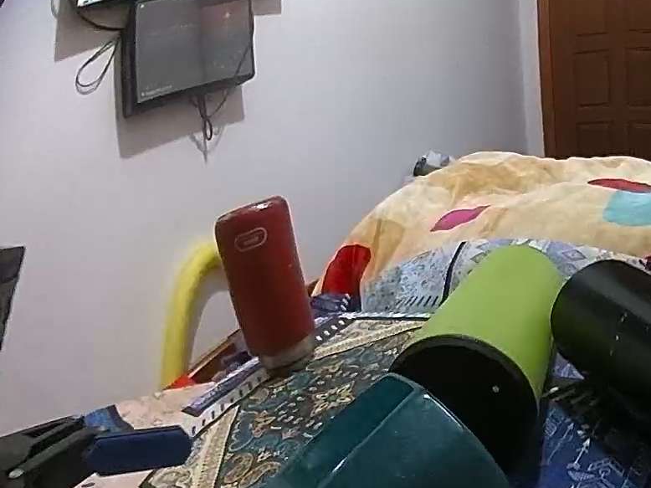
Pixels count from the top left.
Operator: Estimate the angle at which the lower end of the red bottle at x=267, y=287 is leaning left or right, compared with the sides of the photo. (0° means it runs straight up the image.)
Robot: right by 15 deg
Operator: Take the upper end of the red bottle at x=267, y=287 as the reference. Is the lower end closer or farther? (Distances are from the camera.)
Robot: farther
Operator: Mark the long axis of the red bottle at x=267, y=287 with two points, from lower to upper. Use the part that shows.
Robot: x=292, y=368 and x=249, y=204
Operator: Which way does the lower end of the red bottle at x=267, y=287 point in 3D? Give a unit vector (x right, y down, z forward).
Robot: (0.25, 0.96, 0.15)
